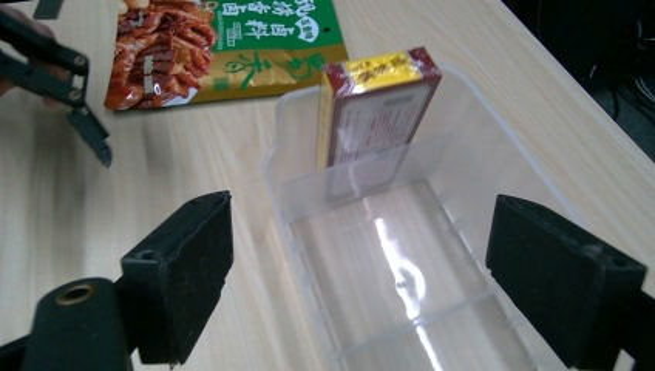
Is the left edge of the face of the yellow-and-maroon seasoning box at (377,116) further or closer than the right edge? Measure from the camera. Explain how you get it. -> Normal (right, down, forward): x=0.29, y=0.85, z=-0.45
Result: Closer.
